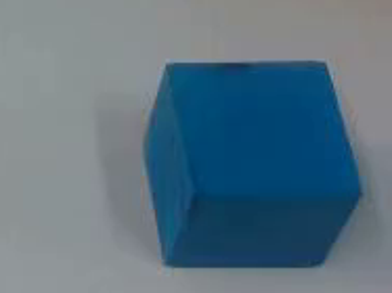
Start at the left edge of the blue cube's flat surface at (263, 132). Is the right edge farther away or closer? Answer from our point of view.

Farther away

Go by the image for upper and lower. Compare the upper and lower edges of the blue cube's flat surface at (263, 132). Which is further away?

Upper

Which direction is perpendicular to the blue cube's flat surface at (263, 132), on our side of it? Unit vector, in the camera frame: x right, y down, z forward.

[0.18, -0.54, -0.82]

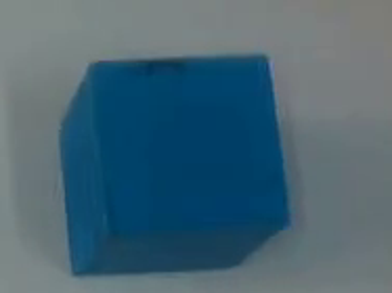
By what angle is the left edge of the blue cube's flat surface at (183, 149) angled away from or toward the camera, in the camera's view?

Toward by 16°

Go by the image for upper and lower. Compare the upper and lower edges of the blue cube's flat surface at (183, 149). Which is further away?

Upper

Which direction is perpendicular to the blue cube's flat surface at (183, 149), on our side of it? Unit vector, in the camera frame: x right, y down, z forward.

[0.27, -0.35, -0.90]

